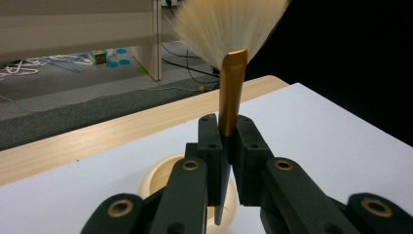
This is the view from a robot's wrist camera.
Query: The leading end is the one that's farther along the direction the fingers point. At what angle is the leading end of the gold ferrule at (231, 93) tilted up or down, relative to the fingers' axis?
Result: Down by 73°
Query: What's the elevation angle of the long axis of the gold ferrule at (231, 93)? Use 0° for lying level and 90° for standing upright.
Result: 83°
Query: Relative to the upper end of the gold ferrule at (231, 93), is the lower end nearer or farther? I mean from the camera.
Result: Farther
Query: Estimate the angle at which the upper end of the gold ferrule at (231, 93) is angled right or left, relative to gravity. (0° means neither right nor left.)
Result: Left by 6°
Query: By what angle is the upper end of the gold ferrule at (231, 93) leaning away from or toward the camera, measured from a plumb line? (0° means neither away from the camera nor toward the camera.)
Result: Away from the camera by 3°
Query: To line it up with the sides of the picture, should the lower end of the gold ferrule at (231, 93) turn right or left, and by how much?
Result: Turn it right by 5°
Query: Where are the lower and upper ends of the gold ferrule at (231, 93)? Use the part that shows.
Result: (227, 136) and (235, 49)
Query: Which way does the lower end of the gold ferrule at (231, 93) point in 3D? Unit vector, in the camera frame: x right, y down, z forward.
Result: x=-0.02, y=0.82, z=0.57
